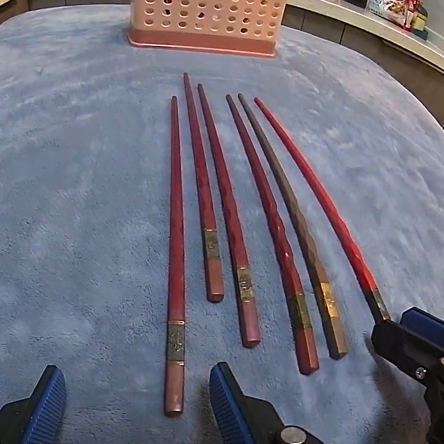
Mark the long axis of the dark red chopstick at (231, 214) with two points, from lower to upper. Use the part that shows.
(252, 347) and (198, 84)

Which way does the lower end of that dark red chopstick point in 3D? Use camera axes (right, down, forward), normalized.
x=0.12, y=0.74, z=-0.66

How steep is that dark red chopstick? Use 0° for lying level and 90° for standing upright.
1 deg.

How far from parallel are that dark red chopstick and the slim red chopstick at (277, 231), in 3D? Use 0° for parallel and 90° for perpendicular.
1 deg.

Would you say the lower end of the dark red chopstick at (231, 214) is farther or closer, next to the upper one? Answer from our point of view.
Closer.

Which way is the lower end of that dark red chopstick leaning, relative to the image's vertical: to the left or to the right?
Right.

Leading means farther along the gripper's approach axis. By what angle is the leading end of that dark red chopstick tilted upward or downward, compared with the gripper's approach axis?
Up by 42 deg.

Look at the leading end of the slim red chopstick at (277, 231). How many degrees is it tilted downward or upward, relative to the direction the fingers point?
Up by 42 deg.

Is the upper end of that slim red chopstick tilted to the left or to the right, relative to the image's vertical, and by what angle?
Left by 17 deg.

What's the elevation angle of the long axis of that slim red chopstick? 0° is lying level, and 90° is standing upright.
1 deg.

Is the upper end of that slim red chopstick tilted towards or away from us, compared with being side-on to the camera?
Away.

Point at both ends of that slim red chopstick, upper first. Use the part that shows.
(227, 94) and (310, 374)

